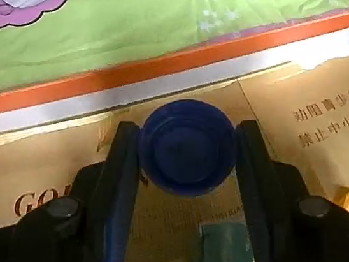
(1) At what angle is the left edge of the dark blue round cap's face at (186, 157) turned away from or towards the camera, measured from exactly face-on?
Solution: Towards by 2°.
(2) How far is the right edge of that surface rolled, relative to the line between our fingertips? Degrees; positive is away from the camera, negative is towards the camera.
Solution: 1
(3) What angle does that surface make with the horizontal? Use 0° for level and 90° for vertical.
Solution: 25°.
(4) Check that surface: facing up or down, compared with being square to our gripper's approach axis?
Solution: Up.
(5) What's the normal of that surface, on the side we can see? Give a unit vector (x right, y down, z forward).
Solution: [0.00, -0.03, -1.00]
